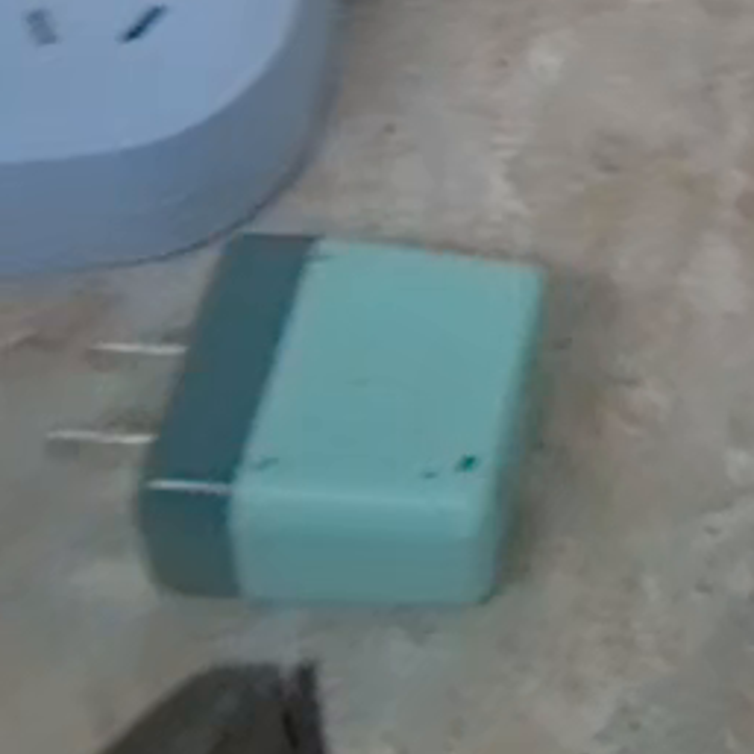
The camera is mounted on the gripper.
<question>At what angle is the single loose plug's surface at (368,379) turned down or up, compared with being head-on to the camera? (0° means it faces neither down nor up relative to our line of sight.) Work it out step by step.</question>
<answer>Normal (right, down, forward): x=-0.04, y=-0.53, z=-0.85
Result: 32° up</answer>
